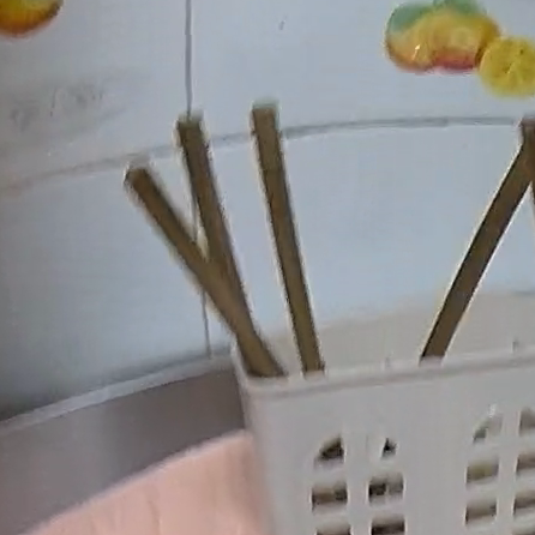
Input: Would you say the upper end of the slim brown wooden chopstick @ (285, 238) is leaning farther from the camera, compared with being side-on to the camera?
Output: Nope
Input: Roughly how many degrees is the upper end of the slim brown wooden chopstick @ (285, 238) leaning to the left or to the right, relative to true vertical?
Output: 7 deg left
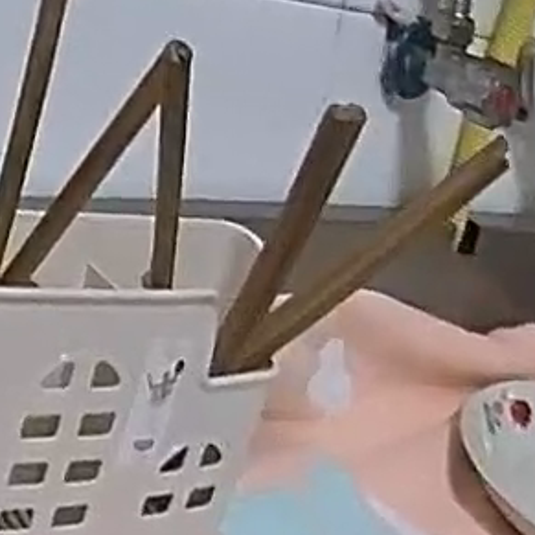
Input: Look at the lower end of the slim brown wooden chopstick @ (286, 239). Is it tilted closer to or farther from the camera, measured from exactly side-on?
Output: Farther
